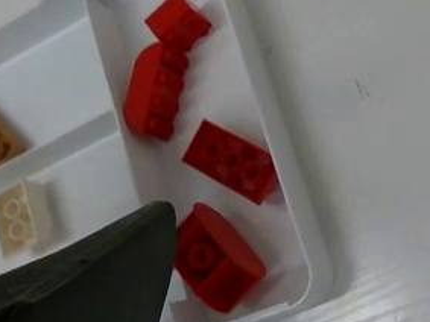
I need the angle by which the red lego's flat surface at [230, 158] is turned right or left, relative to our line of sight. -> Left by 24°.
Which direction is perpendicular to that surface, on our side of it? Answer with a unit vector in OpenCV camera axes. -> x=-0.42, y=-0.13, z=-0.90
